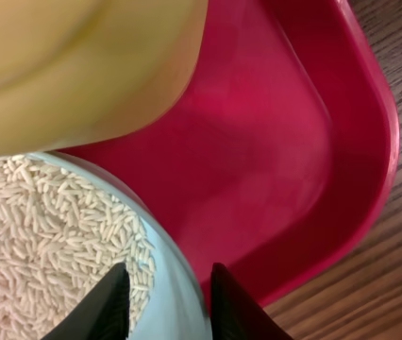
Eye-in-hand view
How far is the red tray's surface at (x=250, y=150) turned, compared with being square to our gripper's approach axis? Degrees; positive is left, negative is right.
-3
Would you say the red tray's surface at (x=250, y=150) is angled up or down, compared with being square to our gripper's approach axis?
Up
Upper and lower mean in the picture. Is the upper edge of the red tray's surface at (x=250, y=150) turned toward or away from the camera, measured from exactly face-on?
Toward
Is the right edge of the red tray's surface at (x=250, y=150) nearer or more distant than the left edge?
More distant
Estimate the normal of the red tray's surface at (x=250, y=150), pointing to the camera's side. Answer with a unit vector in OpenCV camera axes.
x=0.13, y=0.25, z=-0.96
